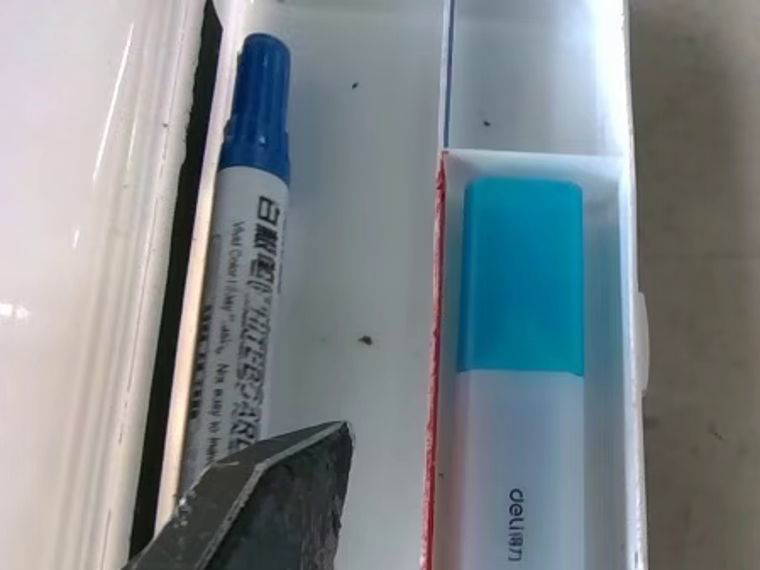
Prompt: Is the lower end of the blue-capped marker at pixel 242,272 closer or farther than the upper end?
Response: closer

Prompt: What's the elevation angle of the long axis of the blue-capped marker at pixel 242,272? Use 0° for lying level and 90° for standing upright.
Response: 0 deg

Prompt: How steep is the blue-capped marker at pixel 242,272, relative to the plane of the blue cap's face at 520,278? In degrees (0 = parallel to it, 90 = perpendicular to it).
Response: 1 deg

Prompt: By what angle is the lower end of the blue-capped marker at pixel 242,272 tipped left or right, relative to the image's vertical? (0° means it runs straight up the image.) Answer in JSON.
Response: {"direction": "left", "degrees": 6}

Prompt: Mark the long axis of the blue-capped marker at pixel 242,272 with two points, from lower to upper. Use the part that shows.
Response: 218,491 and 270,35

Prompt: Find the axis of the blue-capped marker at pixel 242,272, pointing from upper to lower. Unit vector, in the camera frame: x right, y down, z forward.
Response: [-0.07, 0.91, -0.41]

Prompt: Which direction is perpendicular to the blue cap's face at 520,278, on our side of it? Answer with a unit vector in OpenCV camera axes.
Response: [-0.18, -0.43, -0.88]

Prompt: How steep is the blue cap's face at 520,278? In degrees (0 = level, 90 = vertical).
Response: 3 deg

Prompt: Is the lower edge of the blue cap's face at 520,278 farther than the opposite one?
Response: no

